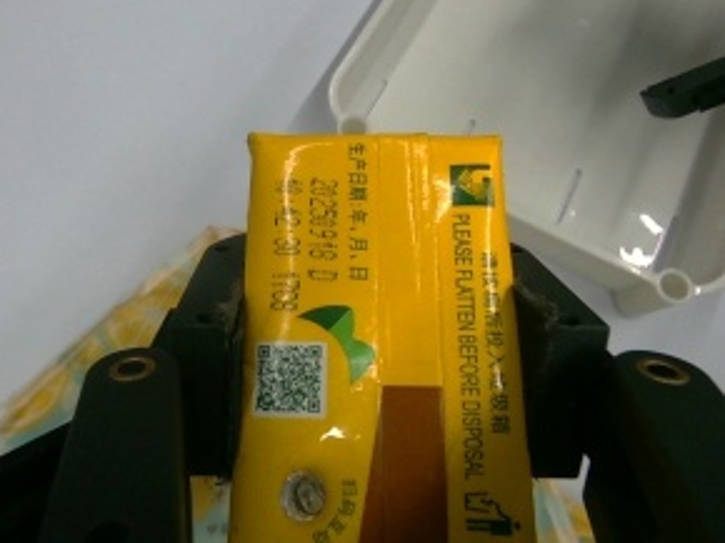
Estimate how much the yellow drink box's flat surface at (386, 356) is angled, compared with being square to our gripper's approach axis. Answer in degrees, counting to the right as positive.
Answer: 2
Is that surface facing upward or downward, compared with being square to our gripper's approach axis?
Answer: upward
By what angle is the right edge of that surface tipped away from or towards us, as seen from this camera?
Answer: away from us by 8 deg
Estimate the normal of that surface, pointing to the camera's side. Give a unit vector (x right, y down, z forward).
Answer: x=0.10, y=-0.26, z=-0.96
